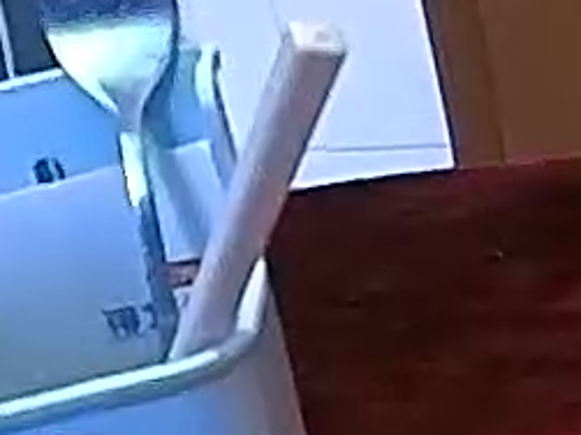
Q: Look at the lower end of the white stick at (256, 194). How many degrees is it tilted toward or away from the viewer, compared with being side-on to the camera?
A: 44° away from the viewer
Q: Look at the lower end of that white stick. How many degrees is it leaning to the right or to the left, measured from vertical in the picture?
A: 22° to the left
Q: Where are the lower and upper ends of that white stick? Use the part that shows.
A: (189, 365) and (323, 24)
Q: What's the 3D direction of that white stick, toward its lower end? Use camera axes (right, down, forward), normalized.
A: [-0.29, 0.67, 0.69]
